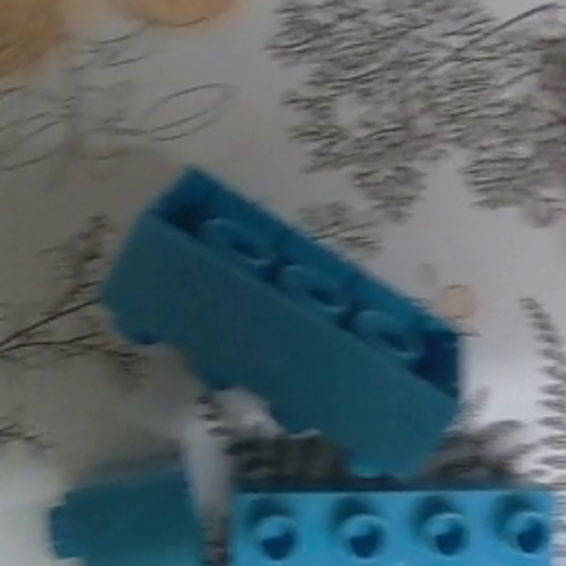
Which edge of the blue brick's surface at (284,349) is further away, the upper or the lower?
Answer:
Lower
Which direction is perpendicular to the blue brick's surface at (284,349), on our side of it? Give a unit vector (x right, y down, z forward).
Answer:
(-0.12, 0.34, -0.93)
